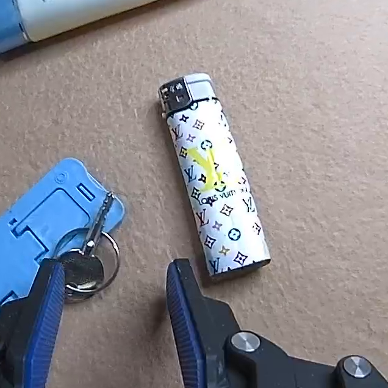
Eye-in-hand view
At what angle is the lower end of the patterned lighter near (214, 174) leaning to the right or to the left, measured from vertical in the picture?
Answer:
16 degrees right
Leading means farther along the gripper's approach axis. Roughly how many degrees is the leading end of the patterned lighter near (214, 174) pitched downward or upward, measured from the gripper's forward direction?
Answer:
50 degrees up
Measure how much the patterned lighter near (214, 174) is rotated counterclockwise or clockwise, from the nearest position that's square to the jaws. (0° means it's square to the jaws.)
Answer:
13 degrees CCW
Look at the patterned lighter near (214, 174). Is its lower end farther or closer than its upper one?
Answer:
closer
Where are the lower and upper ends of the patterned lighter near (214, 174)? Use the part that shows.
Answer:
(240, 274) and (182, 76)
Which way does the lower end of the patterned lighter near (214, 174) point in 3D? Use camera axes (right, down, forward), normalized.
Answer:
x=0.25, y=0.92, z=-0.32
